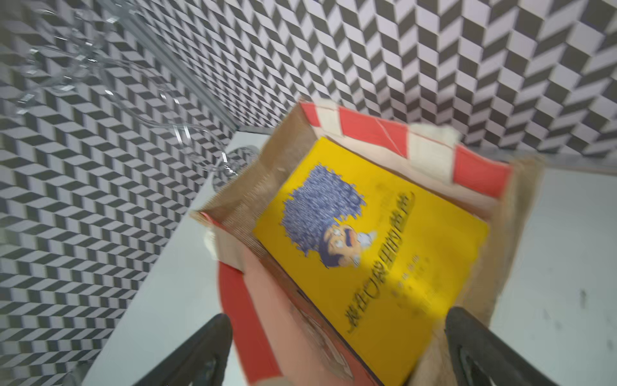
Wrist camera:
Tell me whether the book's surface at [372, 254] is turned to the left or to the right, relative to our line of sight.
To the left

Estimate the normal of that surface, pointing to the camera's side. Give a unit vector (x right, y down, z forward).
(-0.43, -0.35, -0.83)

